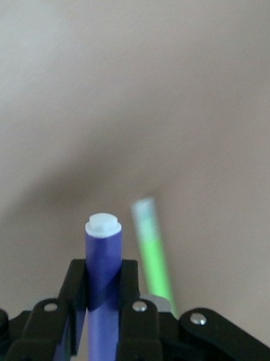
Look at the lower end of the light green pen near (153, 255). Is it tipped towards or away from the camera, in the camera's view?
away from the camera
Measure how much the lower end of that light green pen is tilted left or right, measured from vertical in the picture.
12° right
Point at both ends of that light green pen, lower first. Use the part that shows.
(166, 316) and (140, 198)
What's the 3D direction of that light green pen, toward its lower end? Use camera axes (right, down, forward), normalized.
(0.21, 0.95, 0.24)
